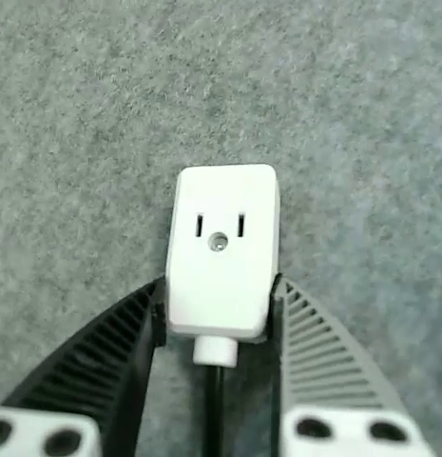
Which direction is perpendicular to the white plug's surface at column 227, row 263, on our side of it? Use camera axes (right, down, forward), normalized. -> x=-0.23, y=-0.29, z=-0.93
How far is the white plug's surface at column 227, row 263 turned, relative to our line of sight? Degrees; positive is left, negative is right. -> 13
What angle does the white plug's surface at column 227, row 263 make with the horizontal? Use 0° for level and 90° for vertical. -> 5 deg
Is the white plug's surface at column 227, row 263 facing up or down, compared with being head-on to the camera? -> up
